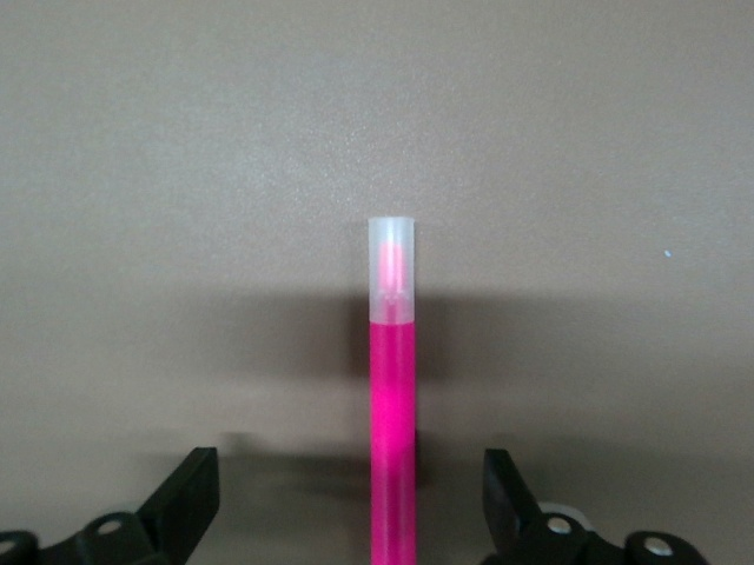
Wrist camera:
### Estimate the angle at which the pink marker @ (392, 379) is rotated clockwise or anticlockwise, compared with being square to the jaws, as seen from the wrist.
1 degree clockwise.

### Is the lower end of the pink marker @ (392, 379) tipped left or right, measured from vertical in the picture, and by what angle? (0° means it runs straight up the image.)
0 degrees.

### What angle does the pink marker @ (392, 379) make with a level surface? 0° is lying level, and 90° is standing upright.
2 degrees.

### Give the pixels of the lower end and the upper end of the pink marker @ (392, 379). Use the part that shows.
(391, 564) and (392, 217)

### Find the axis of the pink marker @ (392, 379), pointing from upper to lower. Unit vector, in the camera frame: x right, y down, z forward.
x=0.00, y=1.00, z=0.04

